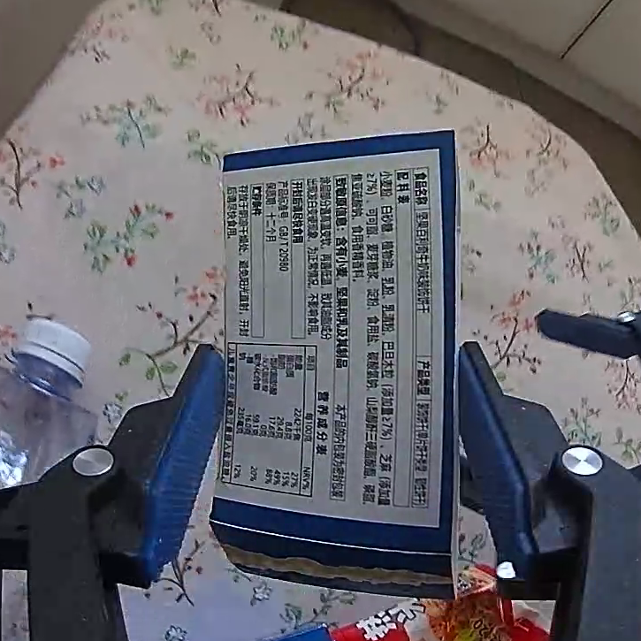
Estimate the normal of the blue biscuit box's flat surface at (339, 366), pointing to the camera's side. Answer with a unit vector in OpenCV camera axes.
(-0.31, -0.07, -0.95)

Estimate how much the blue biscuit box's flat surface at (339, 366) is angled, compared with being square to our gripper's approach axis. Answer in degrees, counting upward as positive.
30

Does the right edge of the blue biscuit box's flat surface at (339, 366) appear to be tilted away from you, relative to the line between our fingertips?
nope

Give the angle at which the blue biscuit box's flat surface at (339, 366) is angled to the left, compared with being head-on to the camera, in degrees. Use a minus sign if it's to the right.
16

